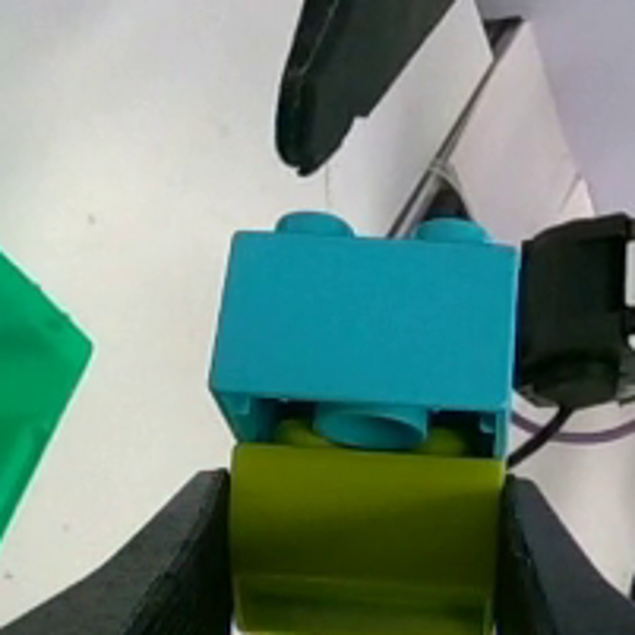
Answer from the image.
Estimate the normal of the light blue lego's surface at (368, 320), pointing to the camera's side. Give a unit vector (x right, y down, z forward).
[-0.10, -0.38, -0.92]
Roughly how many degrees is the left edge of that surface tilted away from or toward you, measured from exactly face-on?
4 deg away from me
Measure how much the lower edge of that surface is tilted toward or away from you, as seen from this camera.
22 deg toward me
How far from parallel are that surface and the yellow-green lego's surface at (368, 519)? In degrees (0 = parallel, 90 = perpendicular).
30 deg
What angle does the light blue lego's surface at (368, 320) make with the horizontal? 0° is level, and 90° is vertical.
66 deg
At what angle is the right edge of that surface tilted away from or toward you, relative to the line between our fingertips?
1 deg toward me
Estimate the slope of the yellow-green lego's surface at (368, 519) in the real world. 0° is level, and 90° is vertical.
65 deg
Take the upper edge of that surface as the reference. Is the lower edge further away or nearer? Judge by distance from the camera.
further away
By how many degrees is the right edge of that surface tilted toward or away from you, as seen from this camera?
3 deg toward me
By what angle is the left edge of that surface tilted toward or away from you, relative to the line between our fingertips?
0 deg
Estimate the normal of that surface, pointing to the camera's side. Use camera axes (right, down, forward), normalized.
[-0.09, 0.13, -0.99]
